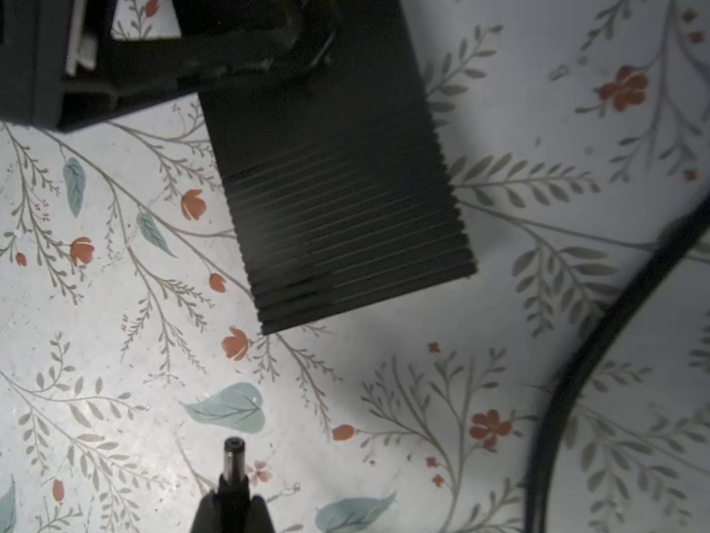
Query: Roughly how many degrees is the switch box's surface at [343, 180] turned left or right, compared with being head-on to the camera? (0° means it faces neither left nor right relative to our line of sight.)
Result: Right by 6 degrees
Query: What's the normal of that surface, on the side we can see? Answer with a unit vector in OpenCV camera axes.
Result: x=0.14, y=-0.06, z=-0.99
